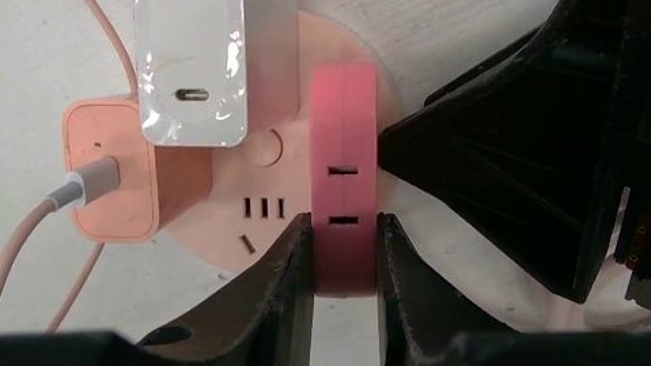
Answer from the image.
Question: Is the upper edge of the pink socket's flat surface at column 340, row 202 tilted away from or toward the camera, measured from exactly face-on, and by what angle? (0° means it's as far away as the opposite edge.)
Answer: toward by 16 degrees

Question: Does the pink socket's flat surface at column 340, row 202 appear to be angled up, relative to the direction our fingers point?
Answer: yes

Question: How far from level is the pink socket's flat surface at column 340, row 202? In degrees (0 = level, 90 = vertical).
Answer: 6 degrees

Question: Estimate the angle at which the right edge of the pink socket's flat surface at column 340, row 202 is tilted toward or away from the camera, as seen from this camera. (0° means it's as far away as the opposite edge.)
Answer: toward by 2 degrees

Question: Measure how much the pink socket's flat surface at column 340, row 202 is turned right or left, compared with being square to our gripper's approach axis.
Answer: right by 1 degree

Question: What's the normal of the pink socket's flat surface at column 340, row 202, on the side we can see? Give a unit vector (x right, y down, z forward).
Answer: x=-0.07, y=0.25, z=-0.97

